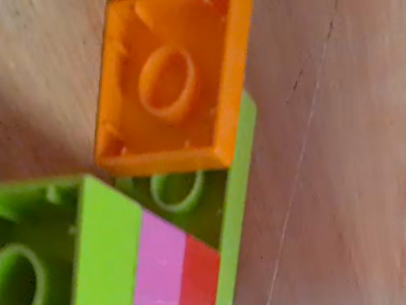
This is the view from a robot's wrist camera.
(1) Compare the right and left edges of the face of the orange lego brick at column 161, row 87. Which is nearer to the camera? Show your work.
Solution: Normal (right, down, forward): x=-0.44, y=-0.26, z=-0.86
Result: Right.
